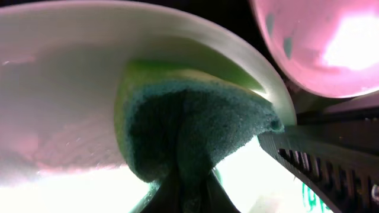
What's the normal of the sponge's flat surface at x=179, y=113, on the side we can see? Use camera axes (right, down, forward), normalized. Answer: (0.05, 0.34, -0.94)
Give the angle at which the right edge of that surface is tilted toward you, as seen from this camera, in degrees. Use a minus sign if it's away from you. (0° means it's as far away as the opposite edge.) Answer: 0
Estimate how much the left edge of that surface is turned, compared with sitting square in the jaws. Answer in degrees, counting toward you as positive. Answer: 3
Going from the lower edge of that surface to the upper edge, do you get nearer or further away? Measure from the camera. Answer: Nearer
